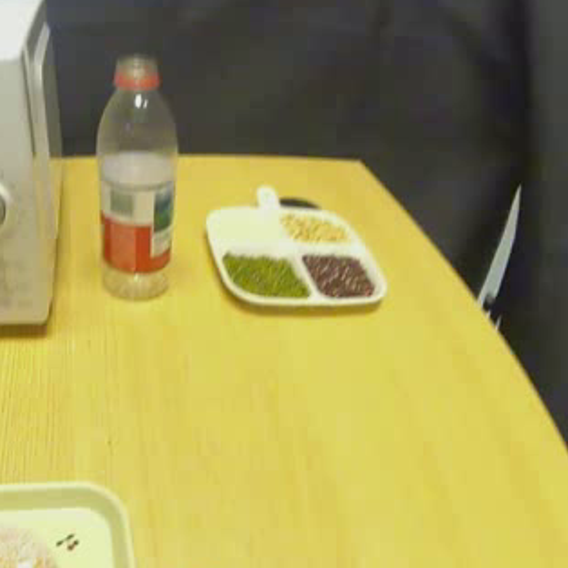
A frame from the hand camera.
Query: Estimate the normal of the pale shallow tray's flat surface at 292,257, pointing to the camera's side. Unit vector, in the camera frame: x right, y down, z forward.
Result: x=0.14, y=-0.75, z=-0.65
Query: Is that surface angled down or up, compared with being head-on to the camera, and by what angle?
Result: Up by 52 degrees
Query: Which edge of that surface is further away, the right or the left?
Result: The right edge
